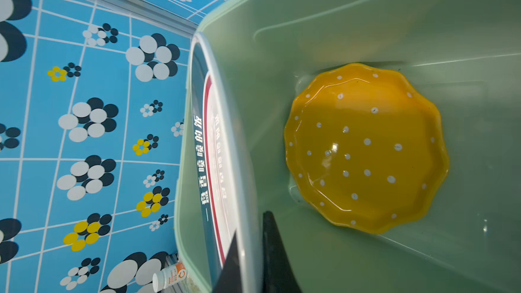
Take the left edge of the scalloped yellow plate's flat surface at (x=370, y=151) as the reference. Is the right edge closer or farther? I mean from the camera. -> closer
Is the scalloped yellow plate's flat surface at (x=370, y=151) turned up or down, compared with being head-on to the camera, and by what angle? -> 4 deg down
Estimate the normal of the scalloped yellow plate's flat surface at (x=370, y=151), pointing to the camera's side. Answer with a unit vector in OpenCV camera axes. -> x=-0.70, y=0.05, z=-0.71
